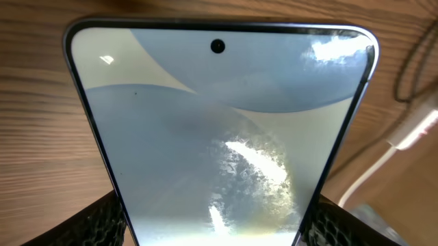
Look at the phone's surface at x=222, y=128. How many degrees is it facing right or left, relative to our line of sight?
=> 1 degree right
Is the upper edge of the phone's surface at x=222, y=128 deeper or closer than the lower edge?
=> closer
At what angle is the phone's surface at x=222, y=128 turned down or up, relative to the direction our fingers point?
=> 3 degrees down
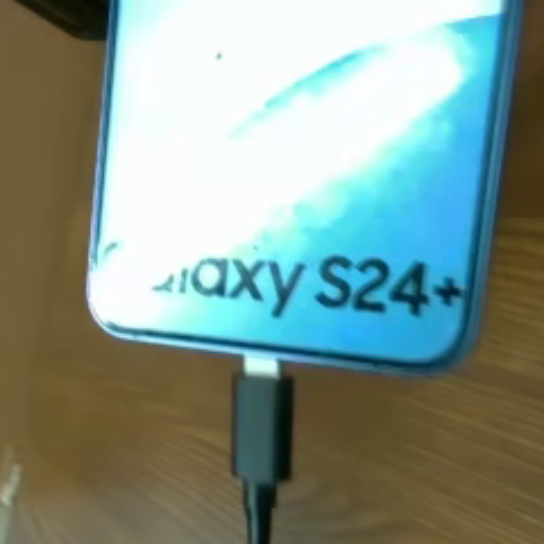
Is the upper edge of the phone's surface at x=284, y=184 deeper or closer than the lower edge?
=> deeper
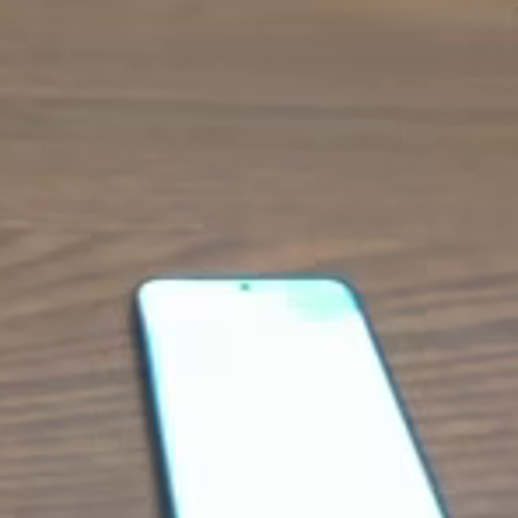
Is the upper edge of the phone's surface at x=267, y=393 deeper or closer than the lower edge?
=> deeper
